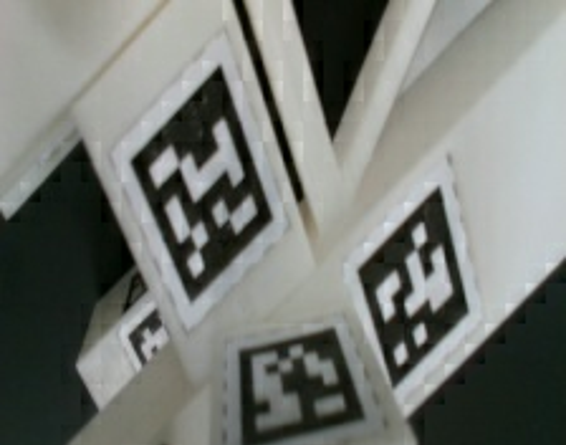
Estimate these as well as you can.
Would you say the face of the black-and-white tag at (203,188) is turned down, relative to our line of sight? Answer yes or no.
yes

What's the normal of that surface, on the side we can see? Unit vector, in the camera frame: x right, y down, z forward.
[0.12, 0.28, -0.95]

